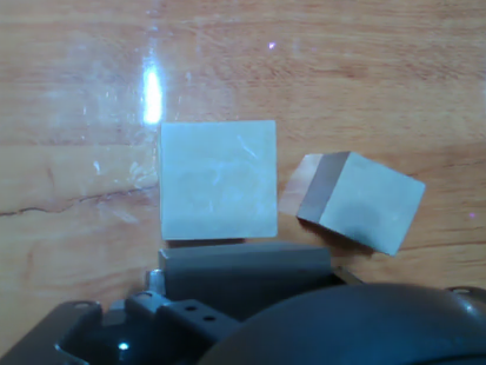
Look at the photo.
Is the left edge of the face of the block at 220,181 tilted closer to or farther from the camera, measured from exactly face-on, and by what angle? closer to the camera by 6 deg
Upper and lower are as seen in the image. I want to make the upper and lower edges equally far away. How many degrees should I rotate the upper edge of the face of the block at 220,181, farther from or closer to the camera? turn it farther from the camera by 3 deg
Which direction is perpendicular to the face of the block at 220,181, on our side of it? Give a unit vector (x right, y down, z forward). [0.14, 0.05, -0.99]
